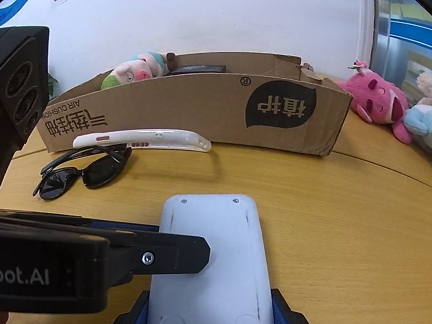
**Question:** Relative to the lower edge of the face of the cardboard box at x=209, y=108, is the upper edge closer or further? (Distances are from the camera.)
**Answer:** Closer.

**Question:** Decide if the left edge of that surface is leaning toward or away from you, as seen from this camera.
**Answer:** Away.

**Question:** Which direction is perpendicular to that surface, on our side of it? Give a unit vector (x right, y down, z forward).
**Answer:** x=-0.19, y=0.60, z=-0.78

